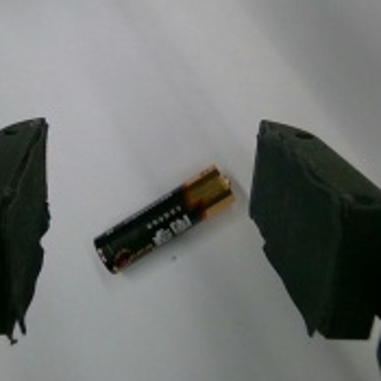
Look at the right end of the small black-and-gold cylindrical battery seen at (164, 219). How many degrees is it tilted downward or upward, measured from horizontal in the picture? up by 31 degrees
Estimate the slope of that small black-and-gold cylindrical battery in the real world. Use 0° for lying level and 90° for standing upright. 2 degrees
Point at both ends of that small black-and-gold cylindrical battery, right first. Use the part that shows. (229, 181) and (100, 258)
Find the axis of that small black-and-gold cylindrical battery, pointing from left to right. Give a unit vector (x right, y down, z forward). (0.85, -0.52, 0.07)
